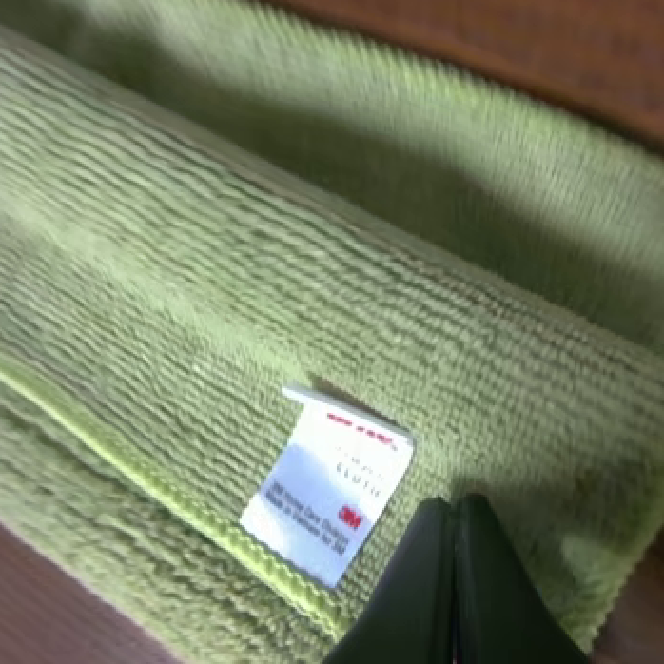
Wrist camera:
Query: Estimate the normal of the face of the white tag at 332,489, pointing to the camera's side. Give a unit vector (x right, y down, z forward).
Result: x=-0.47, y=0.06, z=-0.88
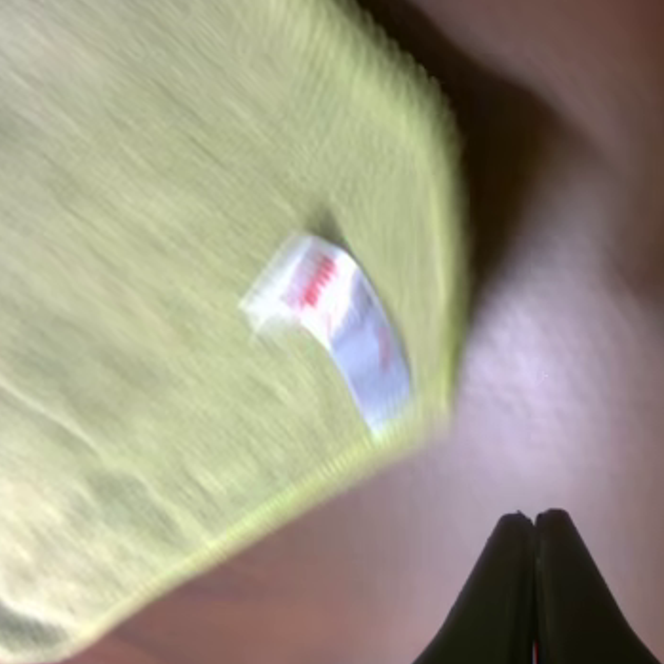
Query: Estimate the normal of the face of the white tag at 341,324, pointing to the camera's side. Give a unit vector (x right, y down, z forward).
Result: x=-0.46, y=0.52, z=-0.72
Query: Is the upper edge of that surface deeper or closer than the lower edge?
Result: closer
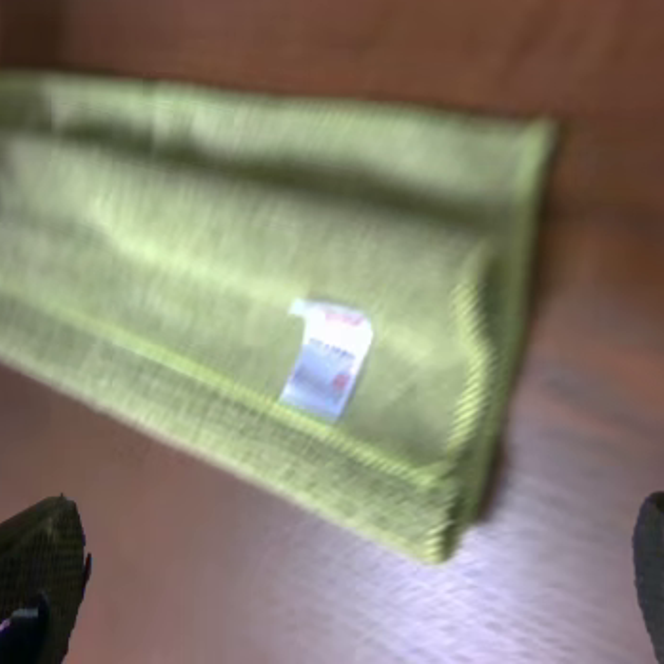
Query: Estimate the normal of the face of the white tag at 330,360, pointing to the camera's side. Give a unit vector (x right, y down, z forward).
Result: x=-0.56, y=0.10, z=-0.82
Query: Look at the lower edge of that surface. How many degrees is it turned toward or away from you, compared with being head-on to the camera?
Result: 10 degrees away from me
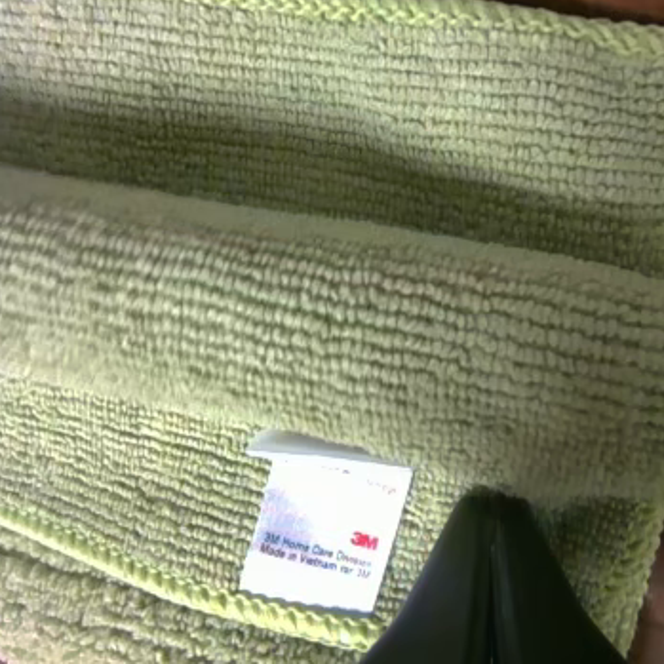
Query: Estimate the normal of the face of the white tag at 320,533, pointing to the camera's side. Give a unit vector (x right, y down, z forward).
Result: x=-0.46, y=0.16, z=-0.88
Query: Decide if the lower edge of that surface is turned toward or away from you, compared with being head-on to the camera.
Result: away from me
